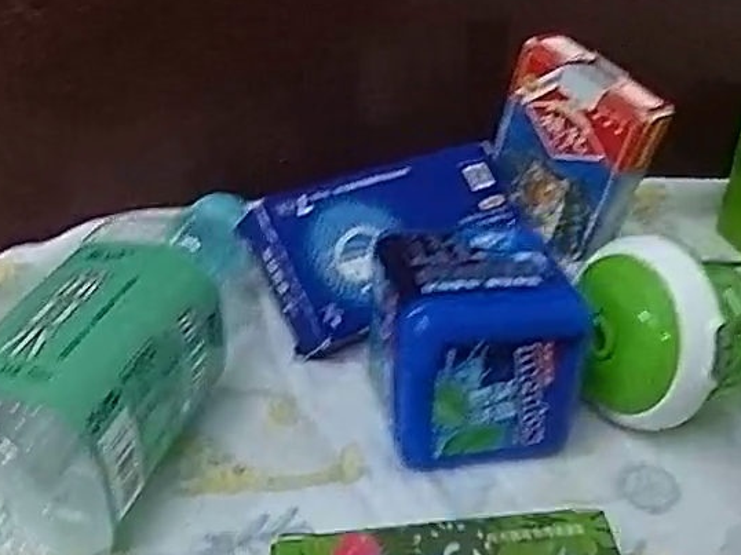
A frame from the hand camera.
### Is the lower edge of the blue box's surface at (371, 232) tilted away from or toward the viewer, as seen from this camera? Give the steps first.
Normal (right, down, forward): [0.45, -0.38, -0.81]
Result: toward the viewer

